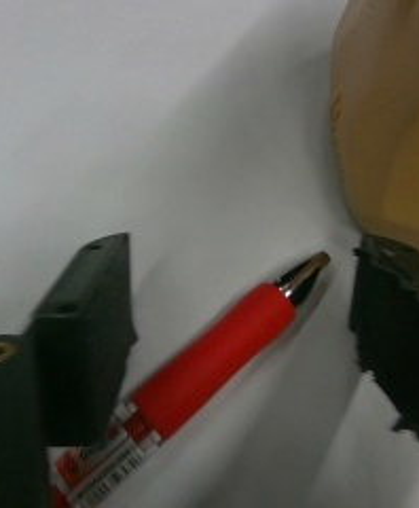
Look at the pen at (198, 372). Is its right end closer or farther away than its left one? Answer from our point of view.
farther away

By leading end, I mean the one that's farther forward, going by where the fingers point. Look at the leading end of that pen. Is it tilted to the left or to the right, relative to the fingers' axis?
to the right

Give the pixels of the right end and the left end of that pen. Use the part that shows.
(326, 254) and (54, 505)

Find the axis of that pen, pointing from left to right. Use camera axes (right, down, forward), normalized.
[0.73, -0.61, 0.30]

